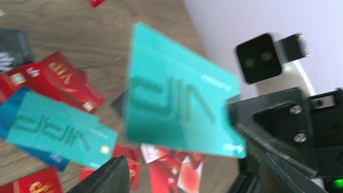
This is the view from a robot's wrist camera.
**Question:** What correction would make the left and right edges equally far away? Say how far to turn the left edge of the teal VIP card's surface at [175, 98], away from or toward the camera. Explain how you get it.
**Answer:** Normal (right, down, forward): x=0.63, y=-0.16, z=-0.76
Result: Turn it away from the camera by 40°

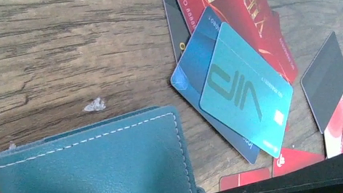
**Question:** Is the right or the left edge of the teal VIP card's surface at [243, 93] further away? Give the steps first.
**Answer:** Normal (right, down, forward): x=0.69, y=-0.12, z=-0.71
Result: Right

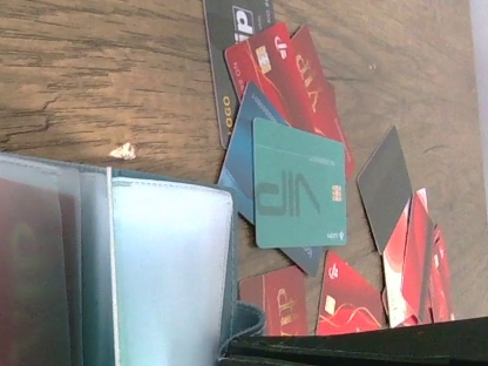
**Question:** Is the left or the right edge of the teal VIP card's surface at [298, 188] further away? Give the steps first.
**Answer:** Normal (right, down, forward): x=0.83, y=-0.11, z=-0.55
Result: Right

